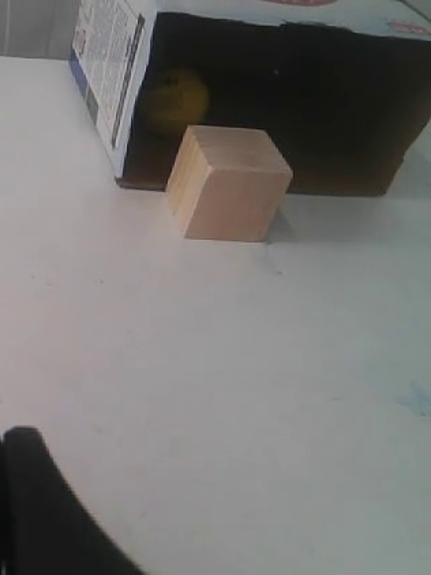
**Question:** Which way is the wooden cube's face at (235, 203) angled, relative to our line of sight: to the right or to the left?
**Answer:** right

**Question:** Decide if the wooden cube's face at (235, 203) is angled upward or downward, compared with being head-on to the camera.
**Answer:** down

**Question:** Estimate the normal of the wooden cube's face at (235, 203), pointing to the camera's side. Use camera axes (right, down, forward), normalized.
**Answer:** [0.27, 0.72, -0.64]

